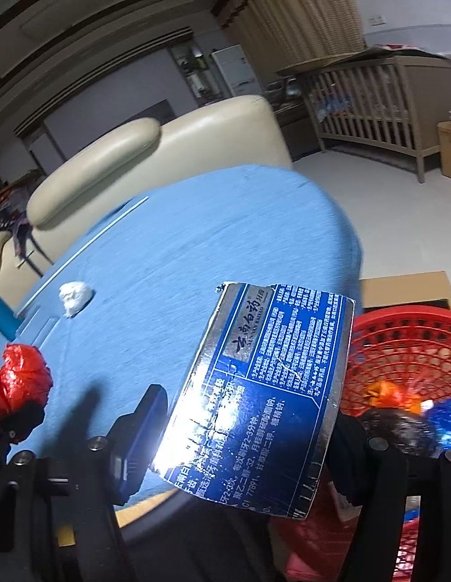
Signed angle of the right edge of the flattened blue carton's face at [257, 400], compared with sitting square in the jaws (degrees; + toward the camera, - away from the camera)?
5
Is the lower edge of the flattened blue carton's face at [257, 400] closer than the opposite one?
Yep.
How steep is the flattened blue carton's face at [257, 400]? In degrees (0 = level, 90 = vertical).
23 deg.
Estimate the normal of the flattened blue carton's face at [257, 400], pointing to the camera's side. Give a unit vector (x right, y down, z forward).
[-0.10, -0.58, -0.81]
